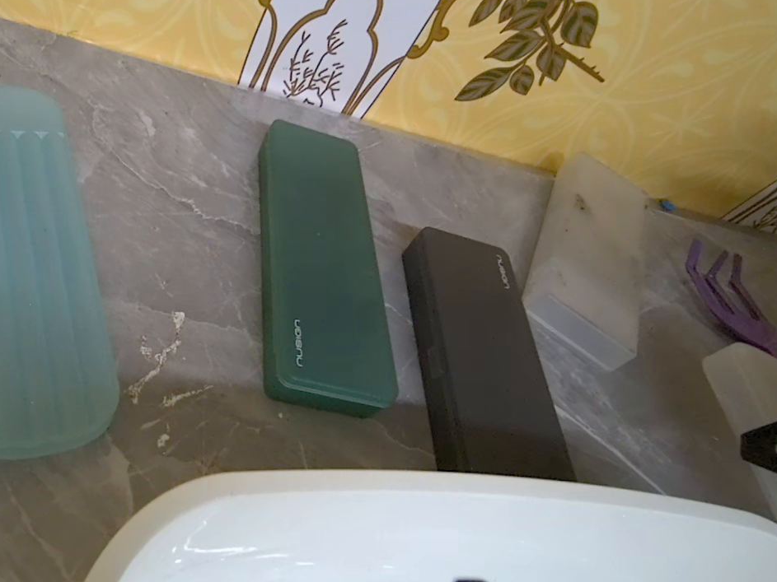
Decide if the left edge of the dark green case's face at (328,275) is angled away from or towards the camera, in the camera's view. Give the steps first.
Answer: Normal (right, down, forward): x=0.52, y=-0.54, z=-0.66
Result: towards
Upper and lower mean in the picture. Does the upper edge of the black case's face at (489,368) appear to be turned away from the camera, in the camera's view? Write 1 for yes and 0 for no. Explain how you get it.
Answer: Normal (right, down, forward): x=0.51, y=-0.55, z=-0.66
Result: 1
